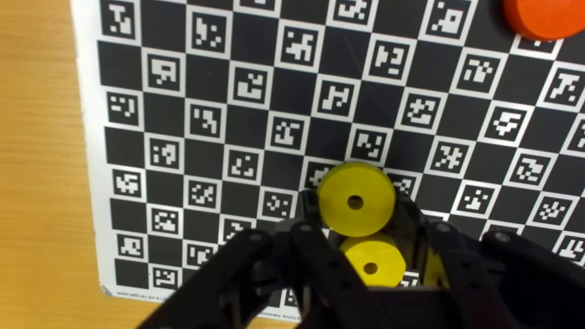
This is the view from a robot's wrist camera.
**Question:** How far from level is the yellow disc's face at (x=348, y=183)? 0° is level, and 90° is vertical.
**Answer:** 11°

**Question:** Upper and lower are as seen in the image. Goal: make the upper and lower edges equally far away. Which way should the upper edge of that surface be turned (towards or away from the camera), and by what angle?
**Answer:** turn it away from the camera by 14°

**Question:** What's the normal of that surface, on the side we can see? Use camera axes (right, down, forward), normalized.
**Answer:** [-0.11, 0.19, -0.98]

